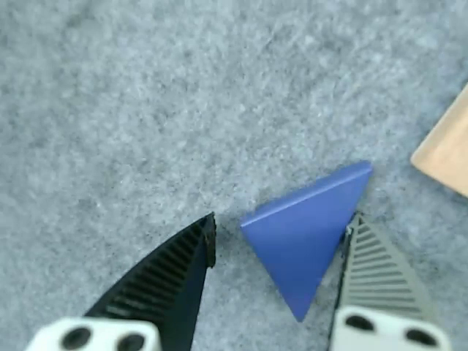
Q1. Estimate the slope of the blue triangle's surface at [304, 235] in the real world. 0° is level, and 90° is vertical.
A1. 4 deg

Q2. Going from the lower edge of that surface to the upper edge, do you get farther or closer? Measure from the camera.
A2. closer

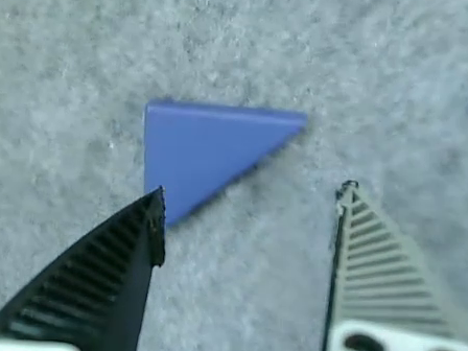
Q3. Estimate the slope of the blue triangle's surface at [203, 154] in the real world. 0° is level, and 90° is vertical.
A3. 2 deg

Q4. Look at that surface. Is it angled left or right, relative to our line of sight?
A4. left

